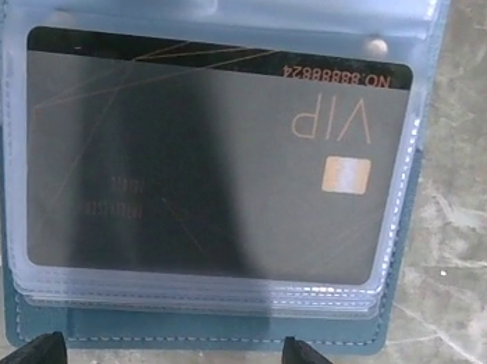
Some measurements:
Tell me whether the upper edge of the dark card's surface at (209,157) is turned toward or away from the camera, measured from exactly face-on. Toward
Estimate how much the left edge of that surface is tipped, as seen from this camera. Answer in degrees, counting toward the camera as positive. 6
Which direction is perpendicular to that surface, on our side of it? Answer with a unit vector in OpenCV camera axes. (0.15, 0.23, -0.96)
